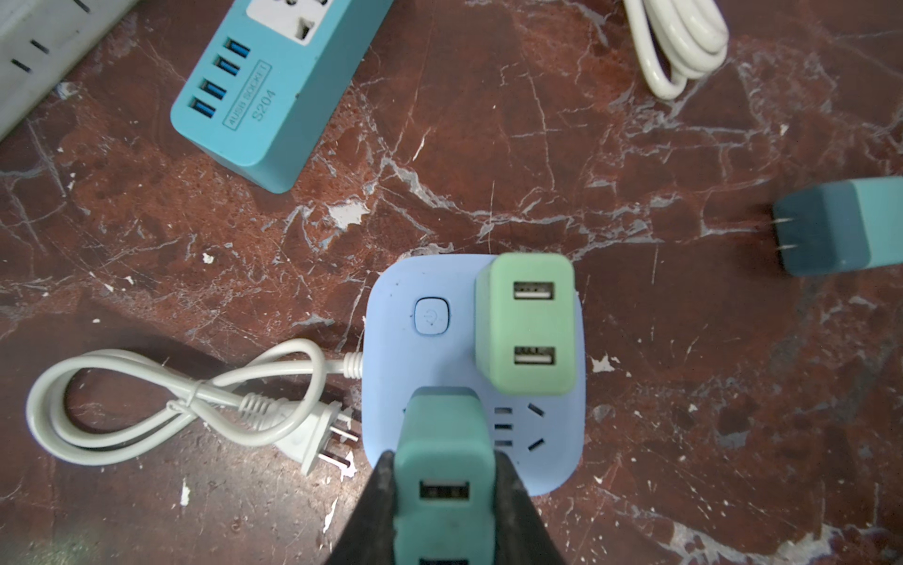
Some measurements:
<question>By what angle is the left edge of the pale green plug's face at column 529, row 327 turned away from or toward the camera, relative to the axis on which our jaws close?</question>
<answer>Away by 2°.</answer>
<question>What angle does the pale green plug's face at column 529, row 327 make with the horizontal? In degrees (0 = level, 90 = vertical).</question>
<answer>2°.</answer>
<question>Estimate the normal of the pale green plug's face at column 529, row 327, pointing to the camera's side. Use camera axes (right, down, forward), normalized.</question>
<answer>(0.02, -0.09, -1.00)</answer>
